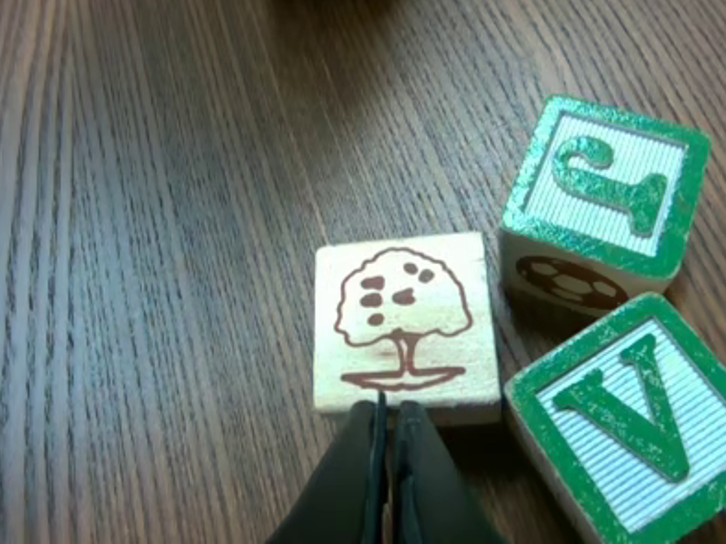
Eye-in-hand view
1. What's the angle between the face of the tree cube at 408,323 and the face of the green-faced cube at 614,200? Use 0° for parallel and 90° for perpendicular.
3°.
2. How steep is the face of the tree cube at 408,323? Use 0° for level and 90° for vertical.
3°.
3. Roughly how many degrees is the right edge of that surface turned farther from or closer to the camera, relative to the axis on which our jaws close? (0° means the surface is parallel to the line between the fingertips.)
9° closer.
